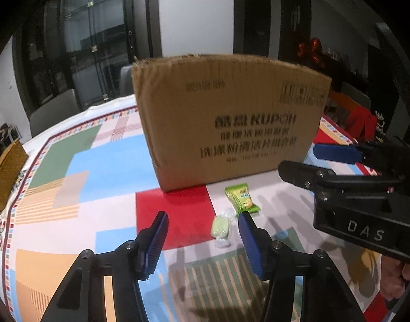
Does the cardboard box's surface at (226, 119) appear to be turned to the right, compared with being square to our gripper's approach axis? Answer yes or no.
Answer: yes
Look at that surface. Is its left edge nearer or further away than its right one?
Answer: nearer
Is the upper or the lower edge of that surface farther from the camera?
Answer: lower
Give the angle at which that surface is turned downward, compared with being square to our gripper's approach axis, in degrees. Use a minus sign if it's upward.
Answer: 31
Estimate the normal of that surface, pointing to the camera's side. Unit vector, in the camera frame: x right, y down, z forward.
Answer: x=0.24, y=0.64, z=-0.73
